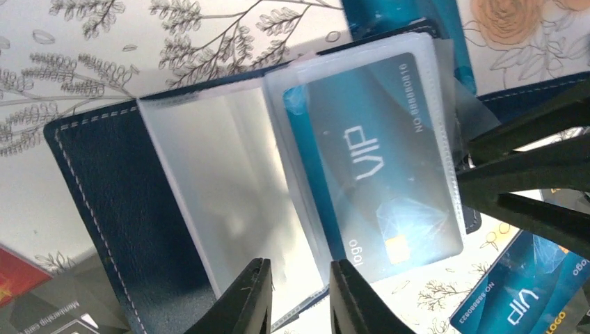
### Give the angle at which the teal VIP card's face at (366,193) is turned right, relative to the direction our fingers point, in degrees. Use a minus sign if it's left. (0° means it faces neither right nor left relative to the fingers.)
8

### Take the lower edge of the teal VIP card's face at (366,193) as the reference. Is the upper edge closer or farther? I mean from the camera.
closer

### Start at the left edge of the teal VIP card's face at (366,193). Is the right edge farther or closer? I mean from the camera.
farther

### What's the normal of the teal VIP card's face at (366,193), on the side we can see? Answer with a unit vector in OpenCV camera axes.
(0.11, 0.17, -0.98)

